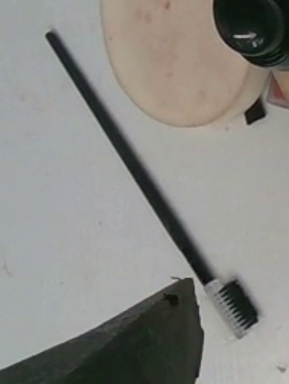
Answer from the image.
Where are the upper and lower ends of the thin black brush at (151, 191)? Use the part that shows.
(47, 32) and (245, 334)
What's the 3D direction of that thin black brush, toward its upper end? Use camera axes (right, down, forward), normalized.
[-0.50, -0.81, 0.32]
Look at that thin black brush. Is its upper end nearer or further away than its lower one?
Further away.
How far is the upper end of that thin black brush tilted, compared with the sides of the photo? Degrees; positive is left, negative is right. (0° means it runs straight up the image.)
33
